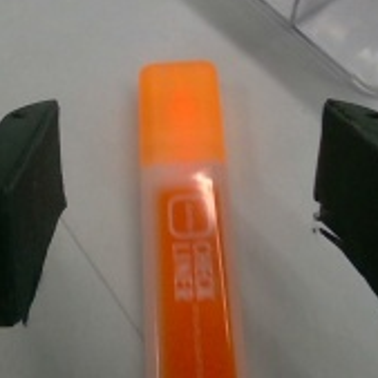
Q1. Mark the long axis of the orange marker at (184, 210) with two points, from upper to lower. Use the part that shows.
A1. (179, 62) and (190, 377)

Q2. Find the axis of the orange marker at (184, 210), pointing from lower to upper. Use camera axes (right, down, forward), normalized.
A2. [-0.03, -0.95, 0.31]

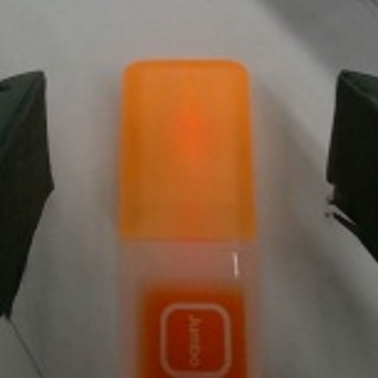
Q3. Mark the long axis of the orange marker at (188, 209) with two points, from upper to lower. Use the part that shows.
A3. (183, 60) and (194, 376)

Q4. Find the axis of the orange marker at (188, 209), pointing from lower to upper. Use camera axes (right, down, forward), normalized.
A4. [-0.03, -0.99, 0.14]

